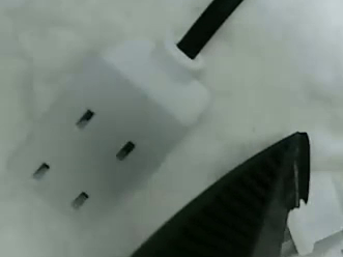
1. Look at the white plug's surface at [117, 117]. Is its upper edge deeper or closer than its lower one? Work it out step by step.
Normal (right, down, forward): (-0.36, 0.41, -0.84)
Result: Closer.
